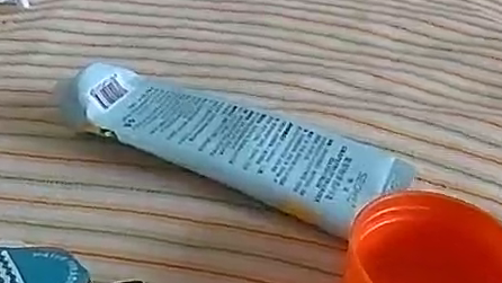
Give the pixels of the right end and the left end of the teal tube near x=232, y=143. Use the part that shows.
x=400, y=214 and x=59, y=86
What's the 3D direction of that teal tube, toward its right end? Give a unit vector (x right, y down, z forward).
x=0.91, y=0.35, z=-0.20
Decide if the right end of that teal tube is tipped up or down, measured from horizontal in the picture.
down
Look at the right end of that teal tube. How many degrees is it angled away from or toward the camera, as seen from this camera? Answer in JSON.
{"direction": "toward", "degrees": 14}
